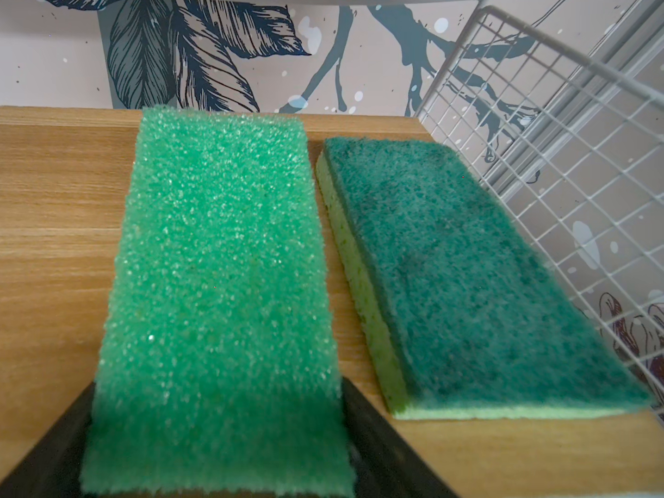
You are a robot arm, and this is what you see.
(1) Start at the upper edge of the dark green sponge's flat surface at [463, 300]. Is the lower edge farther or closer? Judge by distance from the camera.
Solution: Closer.
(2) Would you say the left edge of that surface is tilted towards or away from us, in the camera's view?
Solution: Towards us.
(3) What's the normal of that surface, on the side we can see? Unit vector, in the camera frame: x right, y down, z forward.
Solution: x=0.30, y=-0.58, z=-0.76
